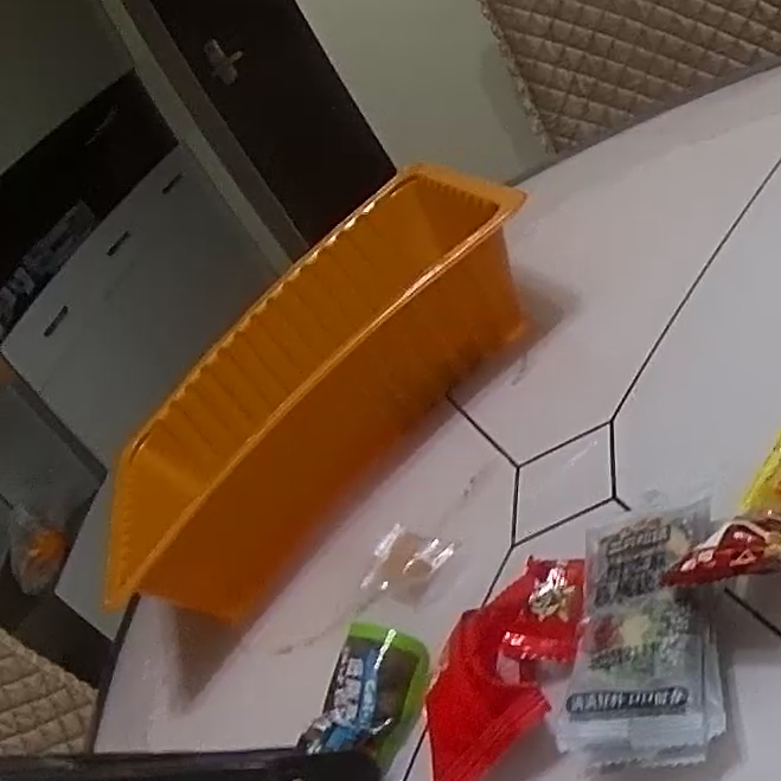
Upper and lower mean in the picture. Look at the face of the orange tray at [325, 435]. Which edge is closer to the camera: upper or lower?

upper

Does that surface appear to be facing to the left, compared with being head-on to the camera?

no

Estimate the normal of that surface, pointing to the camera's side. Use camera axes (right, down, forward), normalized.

[0.44, 0.52, -0.73]

